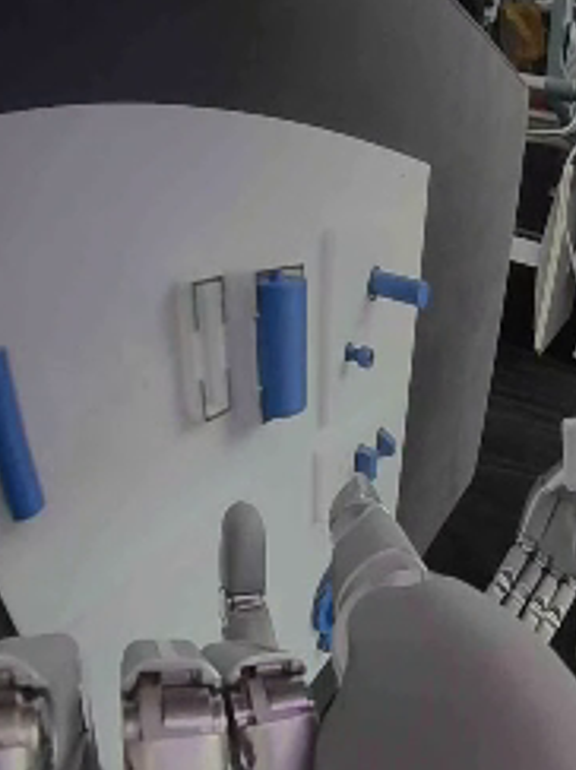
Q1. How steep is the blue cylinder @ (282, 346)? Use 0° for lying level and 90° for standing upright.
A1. 2 degrees.

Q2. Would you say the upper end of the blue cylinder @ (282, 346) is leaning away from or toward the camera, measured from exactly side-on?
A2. Toward.

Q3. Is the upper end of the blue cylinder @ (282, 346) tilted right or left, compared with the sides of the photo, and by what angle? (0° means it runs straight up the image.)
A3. Left by 2 degrees.

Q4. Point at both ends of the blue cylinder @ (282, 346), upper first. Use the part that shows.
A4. (280, 273) and (285, 418)

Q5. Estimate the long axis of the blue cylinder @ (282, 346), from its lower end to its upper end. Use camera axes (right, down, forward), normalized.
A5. (-0.04, -0.93, -0.37)

